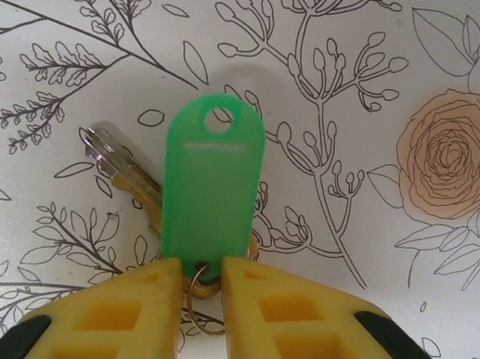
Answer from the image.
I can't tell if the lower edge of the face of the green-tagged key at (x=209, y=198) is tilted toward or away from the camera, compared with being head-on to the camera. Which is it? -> Away from the camera.
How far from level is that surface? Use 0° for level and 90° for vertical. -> 11°.
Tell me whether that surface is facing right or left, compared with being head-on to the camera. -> Right.
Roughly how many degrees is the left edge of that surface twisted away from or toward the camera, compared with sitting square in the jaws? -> Toward the camera by 5°.
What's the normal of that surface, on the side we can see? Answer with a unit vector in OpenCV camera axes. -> (0.20, 0.40, -0.89)
